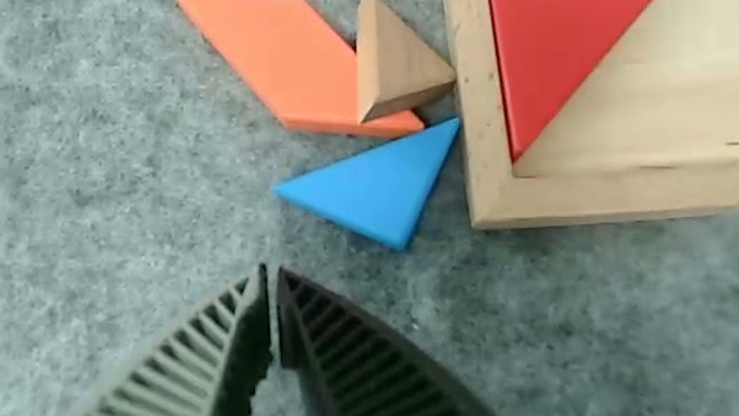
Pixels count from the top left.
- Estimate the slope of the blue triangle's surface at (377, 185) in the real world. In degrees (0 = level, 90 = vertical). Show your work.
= Normal (right, down, forward): (-0.04, -0.23, -0.97)
Up: (-0.03, -0.22, -0.98)
Result: 1°
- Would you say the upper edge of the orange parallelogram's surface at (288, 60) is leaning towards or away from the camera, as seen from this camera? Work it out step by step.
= Normal (right, down, forward): (-0.02, -0.24, -0.97)
Result: away from the camera
